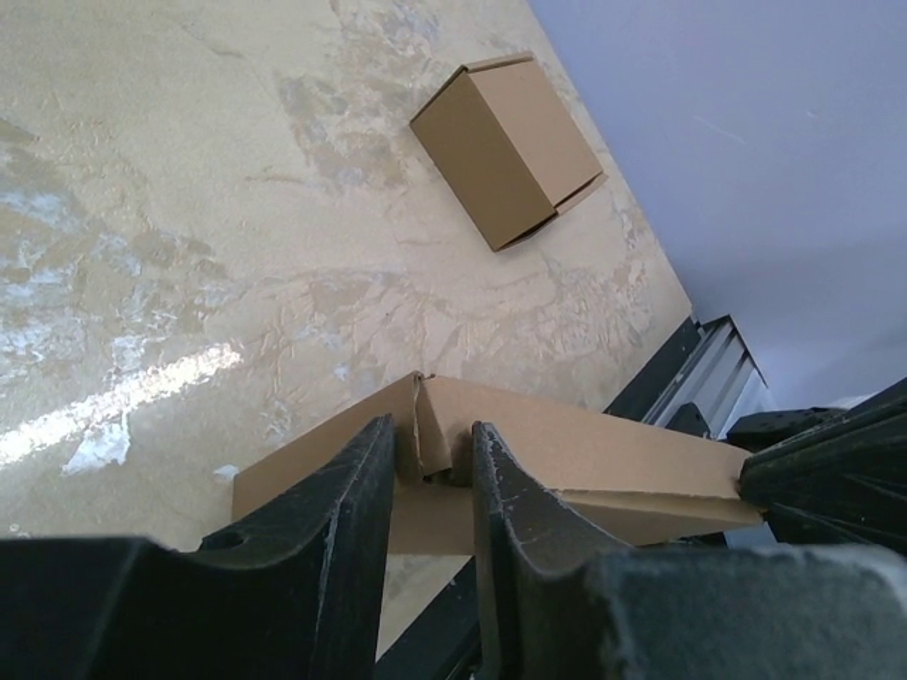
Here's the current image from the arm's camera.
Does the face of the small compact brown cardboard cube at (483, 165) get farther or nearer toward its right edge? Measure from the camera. Nearer.
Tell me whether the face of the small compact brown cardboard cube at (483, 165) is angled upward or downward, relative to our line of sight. Down.
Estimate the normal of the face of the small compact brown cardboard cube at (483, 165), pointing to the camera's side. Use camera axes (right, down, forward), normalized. [-0.52, 0.47, -0.71]
